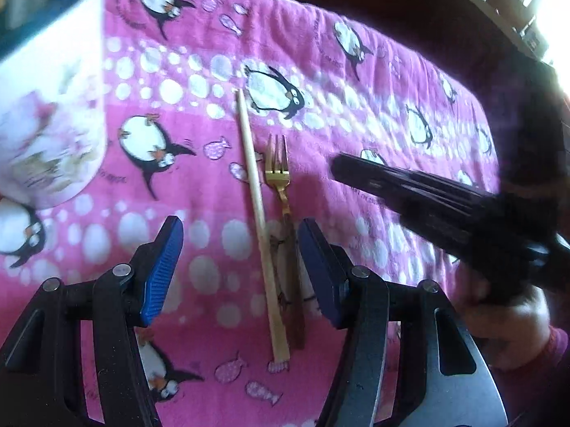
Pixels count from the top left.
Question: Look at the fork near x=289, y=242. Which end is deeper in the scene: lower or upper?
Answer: upper

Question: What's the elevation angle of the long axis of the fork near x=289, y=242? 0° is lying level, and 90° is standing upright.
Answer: 0 degrees

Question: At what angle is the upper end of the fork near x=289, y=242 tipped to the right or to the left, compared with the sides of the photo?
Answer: left by 7 degrees

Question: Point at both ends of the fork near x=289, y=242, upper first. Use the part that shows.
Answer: x=272, y=133 and x=300, y=349

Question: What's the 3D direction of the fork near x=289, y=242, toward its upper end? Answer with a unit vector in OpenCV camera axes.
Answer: [-0.14, -0.95, 0.27]

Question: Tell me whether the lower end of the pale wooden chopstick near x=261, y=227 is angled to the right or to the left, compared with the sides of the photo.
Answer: right

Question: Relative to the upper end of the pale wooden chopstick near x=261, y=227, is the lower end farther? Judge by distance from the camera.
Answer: no

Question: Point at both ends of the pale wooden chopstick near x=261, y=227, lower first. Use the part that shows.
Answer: x=281, y=362 and x=238, y=90

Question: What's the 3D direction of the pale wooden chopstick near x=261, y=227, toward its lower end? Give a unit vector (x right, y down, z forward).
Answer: [0.19, 0.95, -0.25]

